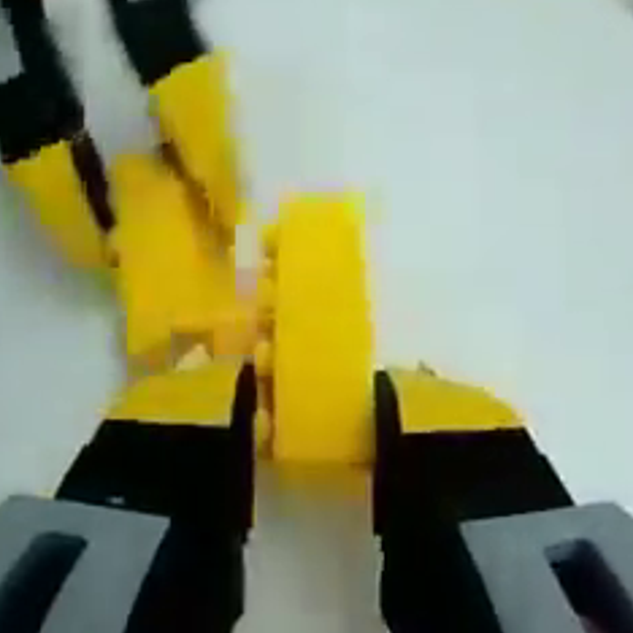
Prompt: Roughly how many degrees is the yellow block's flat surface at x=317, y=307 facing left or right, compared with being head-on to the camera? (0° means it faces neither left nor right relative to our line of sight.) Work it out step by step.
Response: Normal (right, down, forward): [-0.03, -0.55, -0.83]
Result: left by 2°

